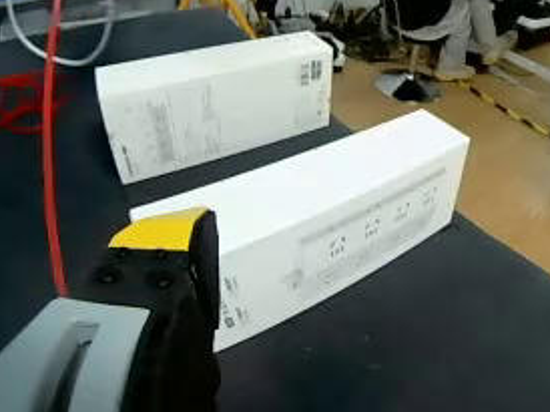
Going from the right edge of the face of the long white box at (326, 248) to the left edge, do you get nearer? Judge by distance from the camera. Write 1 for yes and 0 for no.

1

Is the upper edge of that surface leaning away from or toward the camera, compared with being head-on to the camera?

Toward.

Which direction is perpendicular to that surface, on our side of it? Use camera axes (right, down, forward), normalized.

[0.48, 0.58, -0.66]

